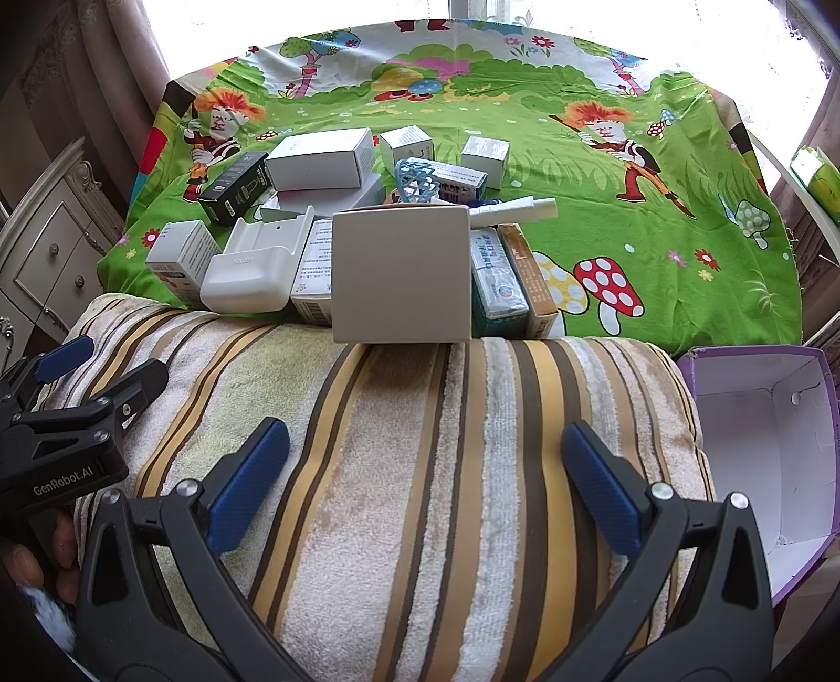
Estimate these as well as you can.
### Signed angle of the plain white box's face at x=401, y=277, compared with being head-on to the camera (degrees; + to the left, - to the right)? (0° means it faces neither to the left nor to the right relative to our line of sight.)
5

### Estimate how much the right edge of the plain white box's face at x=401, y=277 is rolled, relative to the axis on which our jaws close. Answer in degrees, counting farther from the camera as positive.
-1

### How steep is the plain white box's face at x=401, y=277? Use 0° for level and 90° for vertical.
32°.

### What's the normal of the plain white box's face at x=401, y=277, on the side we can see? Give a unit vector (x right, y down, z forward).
(-0.04, 0.08, -1.00)

